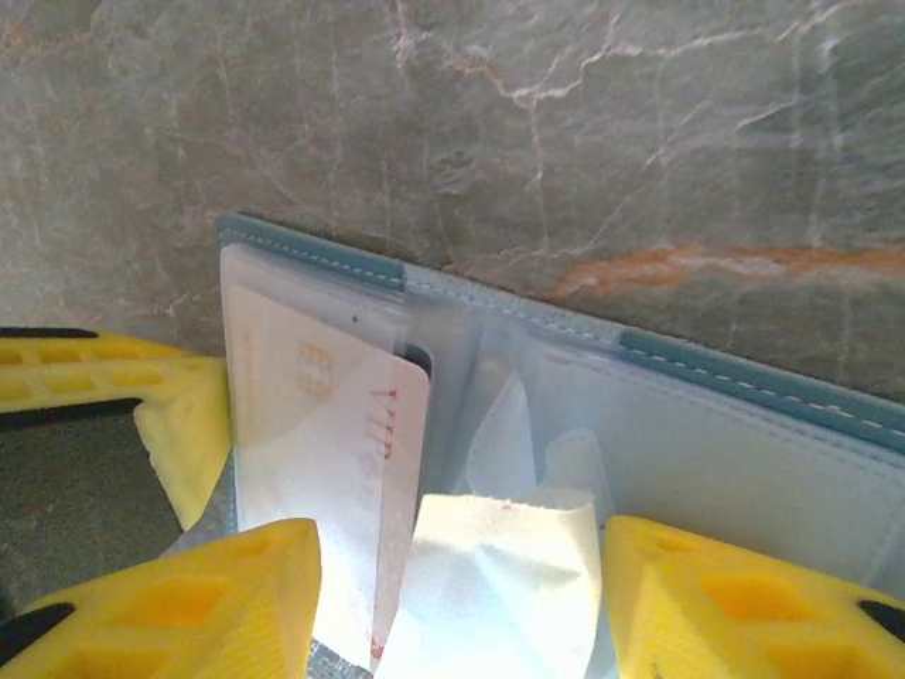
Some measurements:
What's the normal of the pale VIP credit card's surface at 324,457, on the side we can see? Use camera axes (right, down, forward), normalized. [-0.58, 0.20, -0.79]
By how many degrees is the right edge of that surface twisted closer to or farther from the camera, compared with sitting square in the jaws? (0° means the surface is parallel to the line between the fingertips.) closer to the camera by 35°
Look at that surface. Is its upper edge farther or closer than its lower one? closer
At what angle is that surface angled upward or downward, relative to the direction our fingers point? upward by 12°
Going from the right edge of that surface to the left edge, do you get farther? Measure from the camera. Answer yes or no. yes
